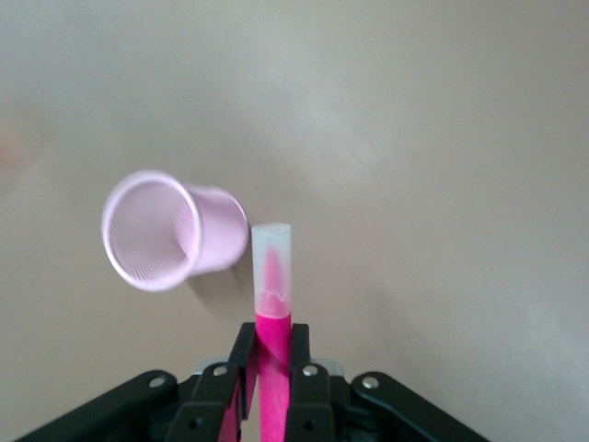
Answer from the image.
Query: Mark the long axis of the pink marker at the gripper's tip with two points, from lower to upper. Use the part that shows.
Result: column 274, row 441 and column 273, row 223
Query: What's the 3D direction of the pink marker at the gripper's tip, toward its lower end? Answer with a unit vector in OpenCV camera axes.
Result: x=-0.01, y=0.98, z=0.19
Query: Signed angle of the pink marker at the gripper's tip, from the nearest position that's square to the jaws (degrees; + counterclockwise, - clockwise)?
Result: -2
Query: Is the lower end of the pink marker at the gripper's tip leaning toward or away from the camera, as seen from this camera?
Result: away
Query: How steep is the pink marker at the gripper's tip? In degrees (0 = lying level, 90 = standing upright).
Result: 10 degrees
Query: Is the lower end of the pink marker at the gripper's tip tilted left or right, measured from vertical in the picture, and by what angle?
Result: 0 degrees
